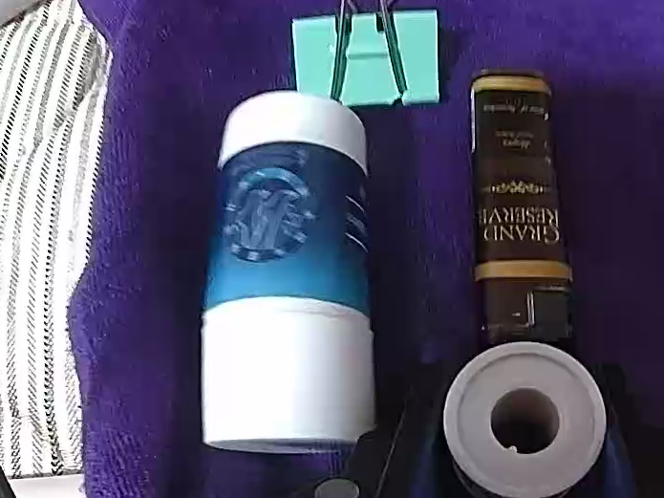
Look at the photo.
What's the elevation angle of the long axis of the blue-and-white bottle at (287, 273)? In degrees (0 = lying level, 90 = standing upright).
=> 0°
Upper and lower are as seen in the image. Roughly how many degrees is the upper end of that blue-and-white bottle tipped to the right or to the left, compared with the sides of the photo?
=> right by 1°
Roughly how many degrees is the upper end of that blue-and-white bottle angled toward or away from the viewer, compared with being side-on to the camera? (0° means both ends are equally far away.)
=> away by 23°
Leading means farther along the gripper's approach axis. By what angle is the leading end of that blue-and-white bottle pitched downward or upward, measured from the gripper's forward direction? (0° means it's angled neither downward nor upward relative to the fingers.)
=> up by 51°
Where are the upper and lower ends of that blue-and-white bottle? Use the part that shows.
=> (299, 91) and (290, 455)
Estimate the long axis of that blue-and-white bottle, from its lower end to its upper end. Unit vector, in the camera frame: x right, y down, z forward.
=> x=0.01, y=-0.92, z=0.39
